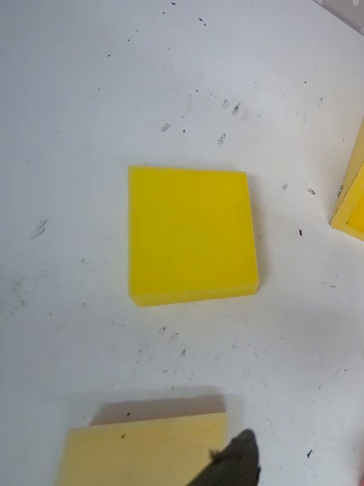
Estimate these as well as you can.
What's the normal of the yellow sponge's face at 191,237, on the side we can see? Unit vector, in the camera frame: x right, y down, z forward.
[-0.09, -0.42, -0.90]
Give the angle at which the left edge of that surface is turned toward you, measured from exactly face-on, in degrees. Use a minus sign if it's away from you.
-5
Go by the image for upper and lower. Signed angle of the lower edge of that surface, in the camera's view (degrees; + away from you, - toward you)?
-26
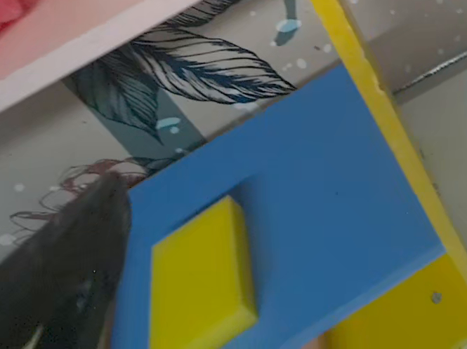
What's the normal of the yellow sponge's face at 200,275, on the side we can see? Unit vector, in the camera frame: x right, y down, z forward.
[-0.51, -0.49, -0.70]
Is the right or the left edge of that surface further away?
the left edge
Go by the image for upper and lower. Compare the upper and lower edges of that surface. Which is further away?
the upper edge
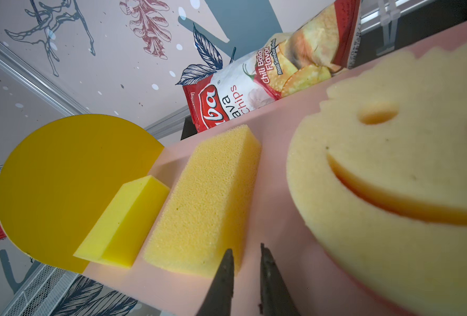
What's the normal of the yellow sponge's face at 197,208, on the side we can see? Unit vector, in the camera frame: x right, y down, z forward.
[-0.56, -0.62, -0.56]
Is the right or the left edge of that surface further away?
the left edge
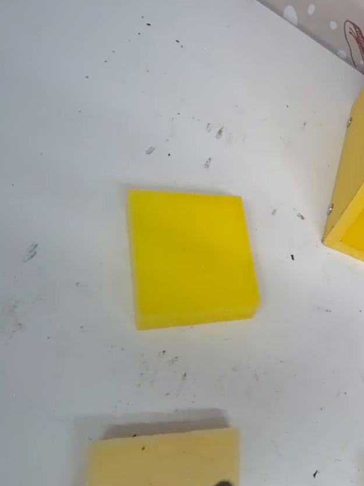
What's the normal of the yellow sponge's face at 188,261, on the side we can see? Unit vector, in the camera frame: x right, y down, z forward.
[0.12, -0.50, -0.86]
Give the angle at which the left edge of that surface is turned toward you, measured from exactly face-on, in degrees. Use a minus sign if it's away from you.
8
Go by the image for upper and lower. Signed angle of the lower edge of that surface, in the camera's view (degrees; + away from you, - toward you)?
-28
